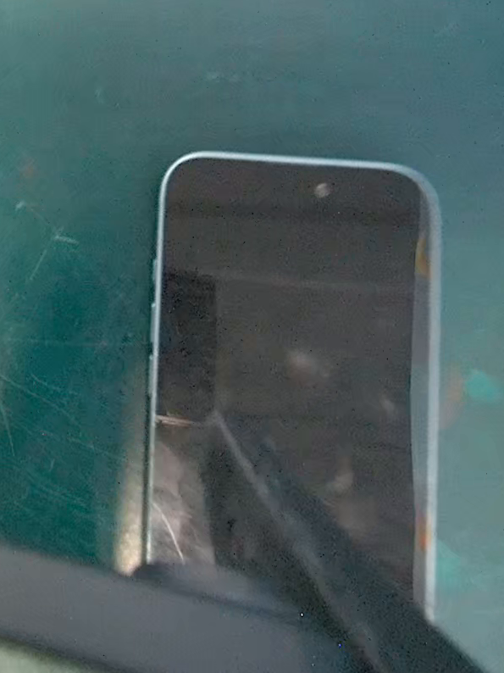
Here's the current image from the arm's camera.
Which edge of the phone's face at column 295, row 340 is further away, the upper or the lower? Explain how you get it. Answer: Normal (right, down, forward): (0.23, 0.22, -0.95)
Result: lower
